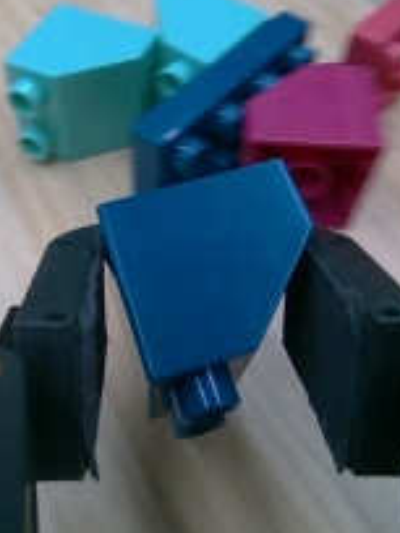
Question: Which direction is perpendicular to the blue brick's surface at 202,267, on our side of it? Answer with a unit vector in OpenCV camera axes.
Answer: x=0.10, y=-0.31, z=-0.94

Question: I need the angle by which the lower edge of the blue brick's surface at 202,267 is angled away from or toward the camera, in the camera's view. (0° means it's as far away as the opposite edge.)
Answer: toward by 18°

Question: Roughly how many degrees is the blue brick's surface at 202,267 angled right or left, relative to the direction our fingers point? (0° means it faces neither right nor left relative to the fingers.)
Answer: right by 1°

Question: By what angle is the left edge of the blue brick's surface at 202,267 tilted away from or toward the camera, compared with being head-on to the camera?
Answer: toward by 6°

